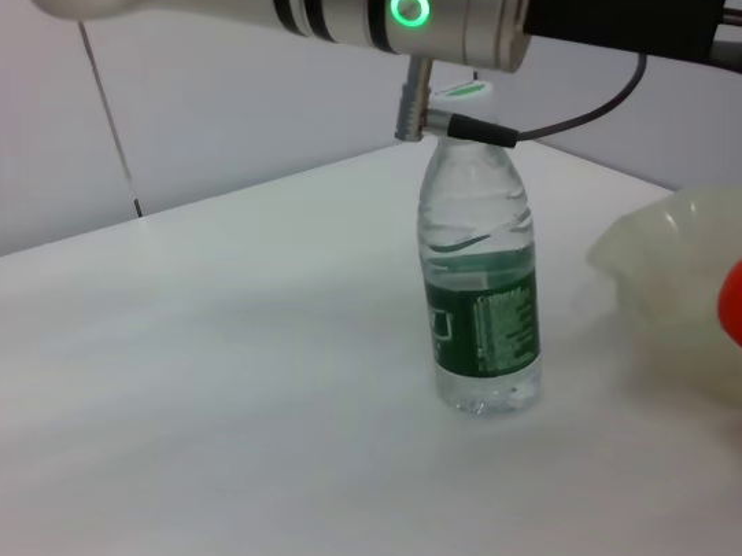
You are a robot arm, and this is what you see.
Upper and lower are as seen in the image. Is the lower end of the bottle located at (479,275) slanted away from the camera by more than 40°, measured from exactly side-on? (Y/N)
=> N
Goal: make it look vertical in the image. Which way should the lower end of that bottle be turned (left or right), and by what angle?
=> turn it left by 5°
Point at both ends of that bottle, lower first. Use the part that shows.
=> (493,414) and (467,134)
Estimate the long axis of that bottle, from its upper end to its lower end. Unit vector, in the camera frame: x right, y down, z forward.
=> (0.14, 0.93, 0.35)
